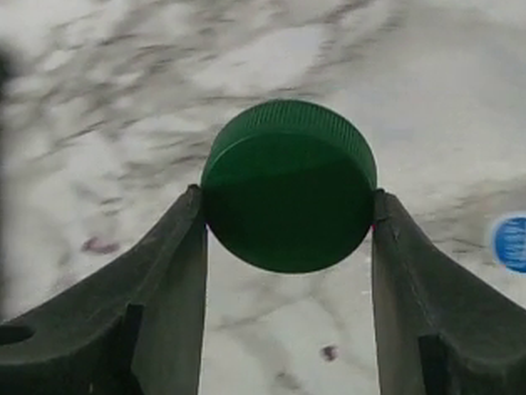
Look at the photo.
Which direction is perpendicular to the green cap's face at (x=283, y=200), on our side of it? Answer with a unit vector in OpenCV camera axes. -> [-0.12, 0.48, -0.87]
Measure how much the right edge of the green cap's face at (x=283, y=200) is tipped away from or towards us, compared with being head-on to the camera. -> 6° towards
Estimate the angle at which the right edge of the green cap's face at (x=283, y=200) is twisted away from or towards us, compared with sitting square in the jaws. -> 2° towards
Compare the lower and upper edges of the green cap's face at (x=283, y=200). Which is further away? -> Lower
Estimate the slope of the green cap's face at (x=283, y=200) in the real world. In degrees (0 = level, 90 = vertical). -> 21°
